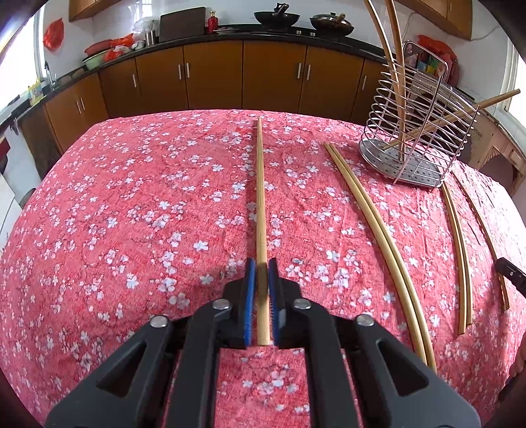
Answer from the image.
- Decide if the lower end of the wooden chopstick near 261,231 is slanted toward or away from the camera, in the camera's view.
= Toward the camera.
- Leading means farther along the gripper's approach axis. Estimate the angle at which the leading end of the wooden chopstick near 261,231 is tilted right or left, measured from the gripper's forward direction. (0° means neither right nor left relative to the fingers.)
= Left by 1°.
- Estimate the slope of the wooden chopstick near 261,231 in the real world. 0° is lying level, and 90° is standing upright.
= 0°.
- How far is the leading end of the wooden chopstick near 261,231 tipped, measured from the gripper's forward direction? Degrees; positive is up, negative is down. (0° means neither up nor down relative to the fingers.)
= 36
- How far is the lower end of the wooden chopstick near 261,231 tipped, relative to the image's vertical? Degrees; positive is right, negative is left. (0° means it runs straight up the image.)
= 1
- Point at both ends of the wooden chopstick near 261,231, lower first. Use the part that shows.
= 263,345 and 259,117
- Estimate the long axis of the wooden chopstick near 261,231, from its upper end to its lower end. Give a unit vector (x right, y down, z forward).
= (0.02, 0.78, -0.63)
